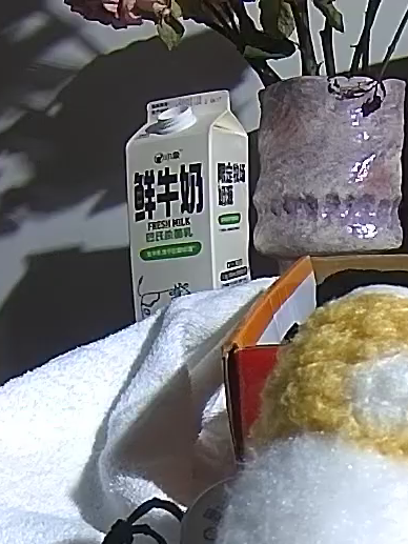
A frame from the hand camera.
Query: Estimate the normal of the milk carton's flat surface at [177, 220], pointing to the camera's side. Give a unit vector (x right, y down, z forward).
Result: [-0.41, 0.09, -0.91]
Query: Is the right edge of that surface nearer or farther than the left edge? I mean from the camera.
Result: Nearer
